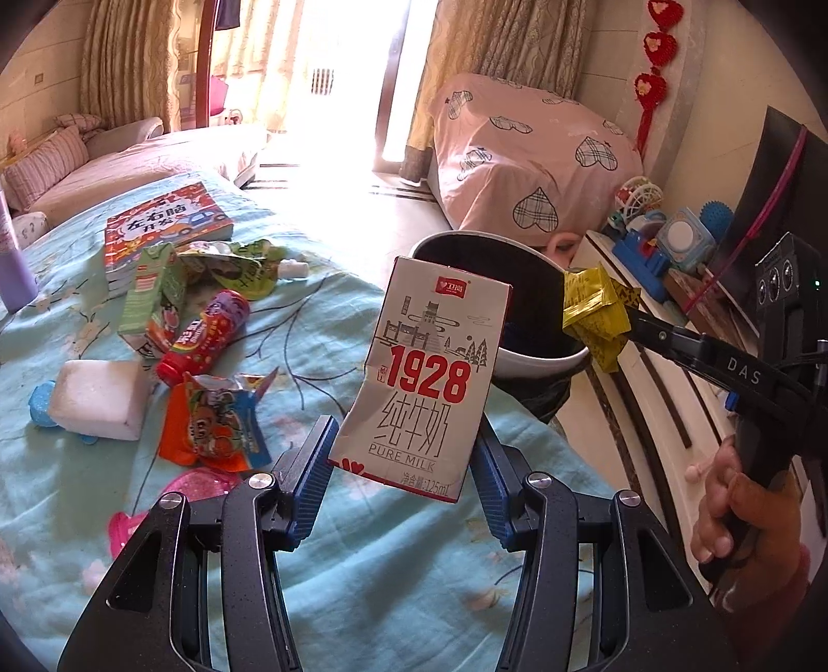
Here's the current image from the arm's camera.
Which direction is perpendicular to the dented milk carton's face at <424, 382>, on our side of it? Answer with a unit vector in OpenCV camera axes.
[-0.02, -0.33, -0.94]
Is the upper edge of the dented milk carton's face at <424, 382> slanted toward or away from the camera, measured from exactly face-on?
Away.
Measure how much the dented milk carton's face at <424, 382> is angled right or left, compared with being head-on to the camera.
0°.
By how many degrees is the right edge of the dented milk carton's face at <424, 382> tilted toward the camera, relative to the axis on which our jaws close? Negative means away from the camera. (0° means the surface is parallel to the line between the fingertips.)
5
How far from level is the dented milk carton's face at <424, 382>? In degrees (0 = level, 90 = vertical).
27°.
